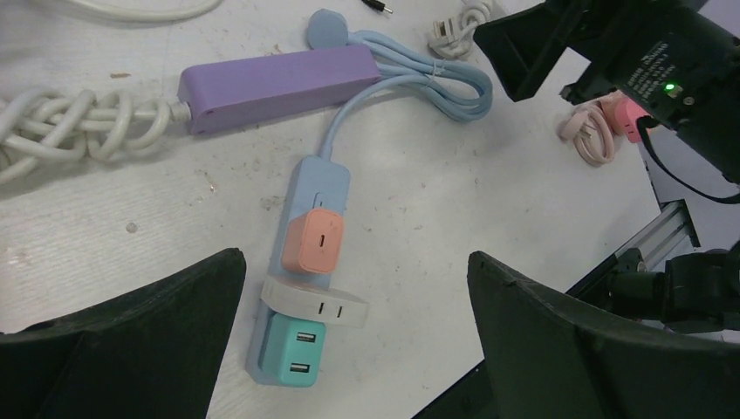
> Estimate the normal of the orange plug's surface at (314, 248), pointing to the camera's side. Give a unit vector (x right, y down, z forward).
[0.48, -0.13, -0.87]
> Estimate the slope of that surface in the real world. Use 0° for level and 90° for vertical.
2°
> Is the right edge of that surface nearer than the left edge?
no
